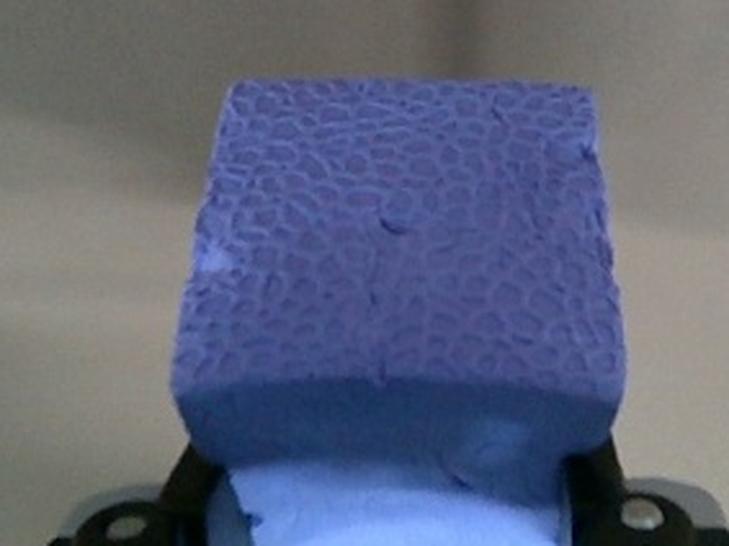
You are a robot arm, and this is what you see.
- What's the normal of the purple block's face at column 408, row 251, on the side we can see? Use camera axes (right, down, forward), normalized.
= [-0.09, -0.63, -0.77]
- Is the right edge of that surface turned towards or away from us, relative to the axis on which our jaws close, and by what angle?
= 0°
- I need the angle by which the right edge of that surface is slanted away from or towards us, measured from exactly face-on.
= towards us by 4°
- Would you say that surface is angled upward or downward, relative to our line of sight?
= upward
